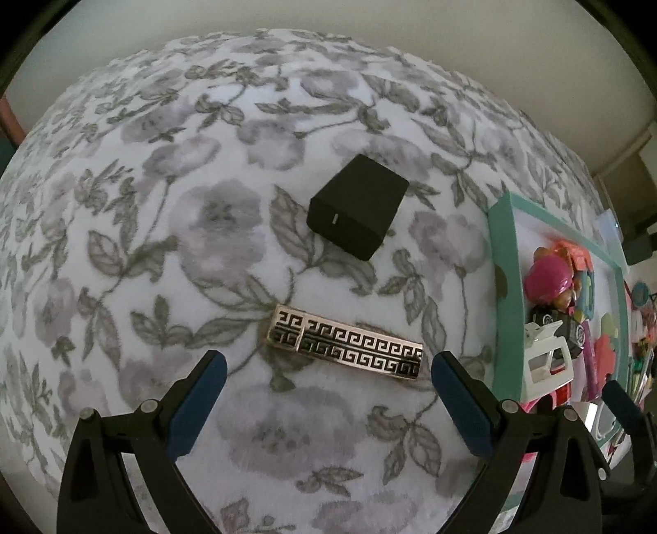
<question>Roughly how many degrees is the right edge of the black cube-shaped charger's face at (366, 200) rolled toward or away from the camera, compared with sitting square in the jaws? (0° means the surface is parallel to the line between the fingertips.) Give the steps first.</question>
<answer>Normal (right, down, forward): [0.16, -0.42, -0.89]
Line between the fingertips: [1.00, 0.01, 0.02]
Result: Away by 8 deg</answer>
